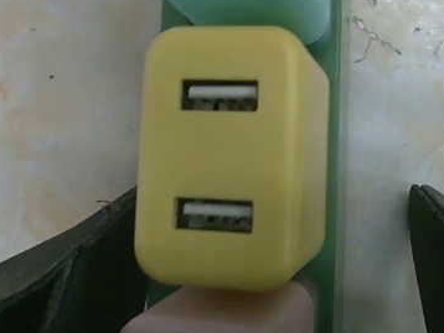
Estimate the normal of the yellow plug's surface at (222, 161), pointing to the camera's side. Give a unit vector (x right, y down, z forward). [-0.24, 0.01, -0.97]
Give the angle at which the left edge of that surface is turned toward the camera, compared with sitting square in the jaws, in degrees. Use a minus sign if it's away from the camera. -7
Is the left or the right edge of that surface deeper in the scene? Left
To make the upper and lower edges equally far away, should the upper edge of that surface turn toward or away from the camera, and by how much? 0°
